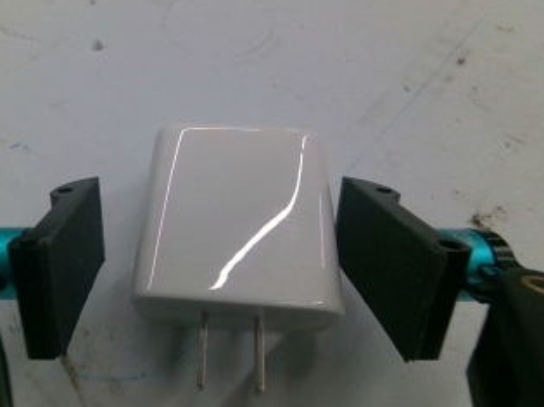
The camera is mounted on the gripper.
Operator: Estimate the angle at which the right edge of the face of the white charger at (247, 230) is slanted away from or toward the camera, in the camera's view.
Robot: 8° away from the camera
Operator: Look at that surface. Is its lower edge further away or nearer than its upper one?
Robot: nearer
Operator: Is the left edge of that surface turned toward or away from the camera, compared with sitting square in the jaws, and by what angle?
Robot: 1° away from the camera
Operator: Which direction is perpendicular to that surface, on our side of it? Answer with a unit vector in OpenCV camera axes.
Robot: x=0.18, y=-0.47, z=-0.86
